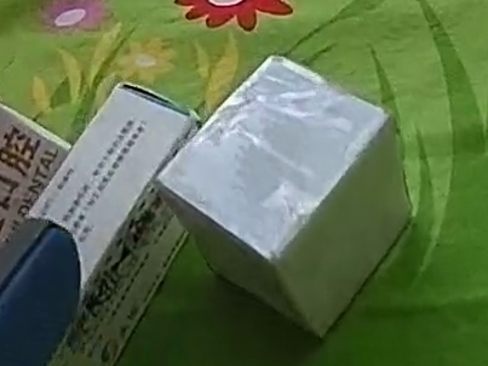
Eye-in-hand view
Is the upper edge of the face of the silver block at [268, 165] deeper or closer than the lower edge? deeper
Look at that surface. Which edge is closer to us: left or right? the right edge
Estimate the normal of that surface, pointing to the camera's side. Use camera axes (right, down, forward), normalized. [-0.26, -0.47, -0.84]
